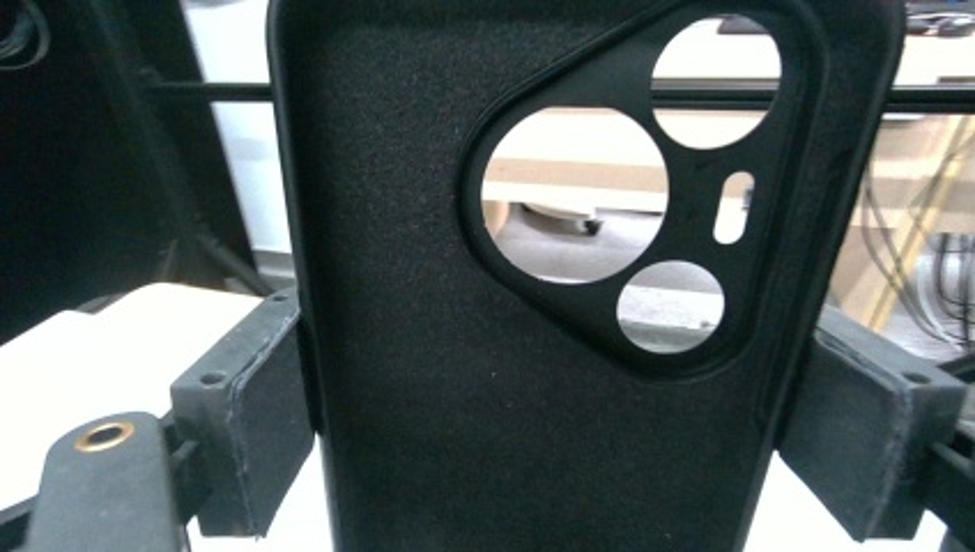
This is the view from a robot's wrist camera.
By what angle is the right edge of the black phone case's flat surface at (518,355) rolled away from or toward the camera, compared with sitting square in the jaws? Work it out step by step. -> Normal (right, down, forward): x=-0.04, y=0.35, z=-0.94
Line between the fingertips: x=1.00, y=0.01, z=0.01
Result: 3 degrees toward the camera
